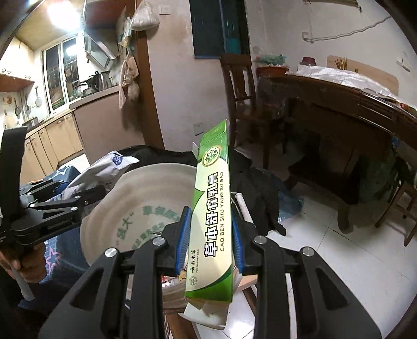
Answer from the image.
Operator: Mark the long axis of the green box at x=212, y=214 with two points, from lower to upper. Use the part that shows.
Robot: x=207, y=306 and x=215, y=120
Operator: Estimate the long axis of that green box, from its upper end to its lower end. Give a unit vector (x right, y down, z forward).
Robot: x=-0.05, y=0.76, z=-0.65
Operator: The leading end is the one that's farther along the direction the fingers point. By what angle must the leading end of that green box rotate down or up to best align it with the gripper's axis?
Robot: Turn it down by 35°.
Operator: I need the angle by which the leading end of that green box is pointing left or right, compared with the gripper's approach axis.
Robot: Right by 3°.
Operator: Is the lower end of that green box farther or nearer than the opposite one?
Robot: Nearer.
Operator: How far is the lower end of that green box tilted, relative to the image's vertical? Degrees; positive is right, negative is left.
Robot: -3
